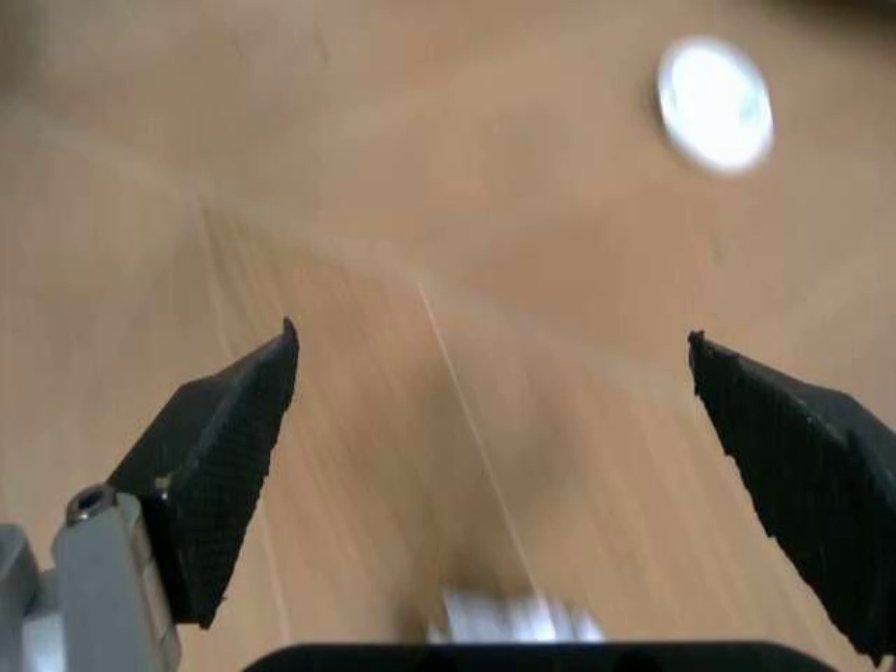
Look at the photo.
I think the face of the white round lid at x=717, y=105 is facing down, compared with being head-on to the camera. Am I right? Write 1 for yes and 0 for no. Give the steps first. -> Normal (right, down, forward): x=0.00, y=-0.36, z=-0.93
Result: 0
